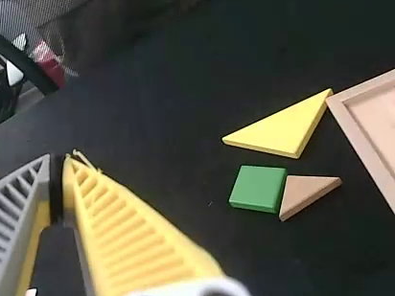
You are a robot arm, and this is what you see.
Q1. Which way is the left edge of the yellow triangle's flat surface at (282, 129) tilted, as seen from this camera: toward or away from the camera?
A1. Away.

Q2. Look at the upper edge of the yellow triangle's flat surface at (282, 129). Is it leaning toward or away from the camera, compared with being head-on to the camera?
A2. Away.

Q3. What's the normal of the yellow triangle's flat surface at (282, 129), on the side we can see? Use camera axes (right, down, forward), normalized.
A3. x=-0.46, y=-0.62, z=-0.64

